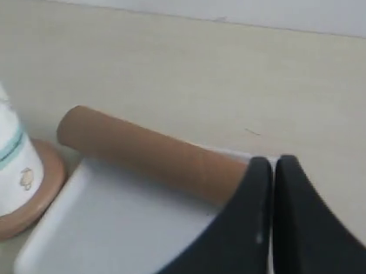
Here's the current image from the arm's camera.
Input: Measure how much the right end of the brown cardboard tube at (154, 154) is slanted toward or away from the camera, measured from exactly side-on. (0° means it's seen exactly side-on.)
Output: Toward by 25 degrees.
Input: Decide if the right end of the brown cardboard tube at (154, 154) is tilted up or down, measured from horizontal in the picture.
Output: Down.
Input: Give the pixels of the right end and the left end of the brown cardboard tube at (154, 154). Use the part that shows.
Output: (238, 187) and (62, 119)
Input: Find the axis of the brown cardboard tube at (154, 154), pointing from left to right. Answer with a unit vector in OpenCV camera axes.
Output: (0.87, 0.34, -0.37)
